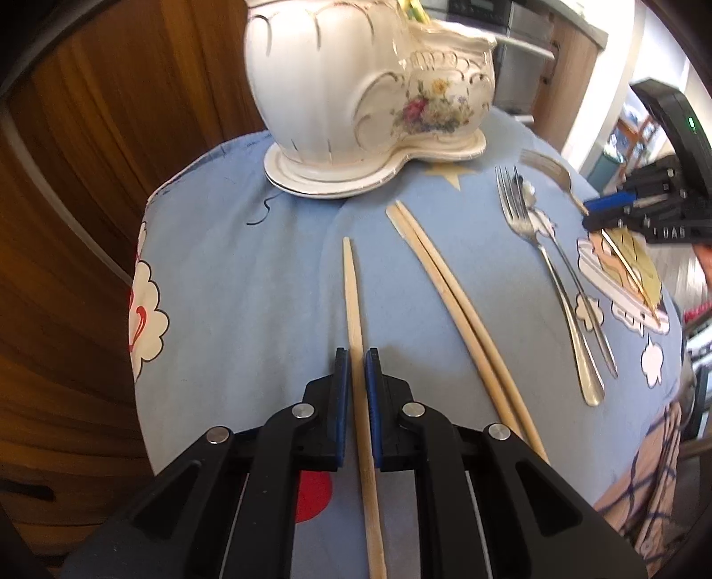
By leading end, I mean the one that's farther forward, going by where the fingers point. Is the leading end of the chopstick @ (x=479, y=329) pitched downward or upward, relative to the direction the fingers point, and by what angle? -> up by 45 degrees
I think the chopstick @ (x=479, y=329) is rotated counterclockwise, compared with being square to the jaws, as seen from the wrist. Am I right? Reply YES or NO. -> YES
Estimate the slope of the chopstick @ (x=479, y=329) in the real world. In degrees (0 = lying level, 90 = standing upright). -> 1 degree
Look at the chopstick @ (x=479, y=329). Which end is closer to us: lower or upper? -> lower
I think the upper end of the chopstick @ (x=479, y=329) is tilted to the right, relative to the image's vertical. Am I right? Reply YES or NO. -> NO
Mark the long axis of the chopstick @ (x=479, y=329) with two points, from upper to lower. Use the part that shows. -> (x=396, y=200) and (x=543, y=464)
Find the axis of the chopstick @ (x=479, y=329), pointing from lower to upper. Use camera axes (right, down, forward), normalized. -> (-0.37, -0.81, 0.46)
